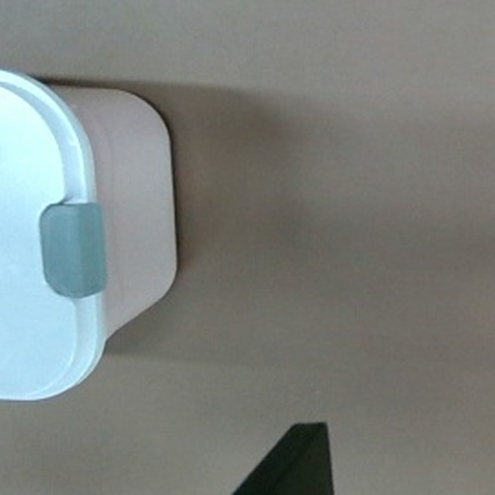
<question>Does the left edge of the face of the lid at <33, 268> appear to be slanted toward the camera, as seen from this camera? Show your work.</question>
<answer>Normal (right, down, forward): [-0.42, 0.28, -0.86]
Result: No.</answer>
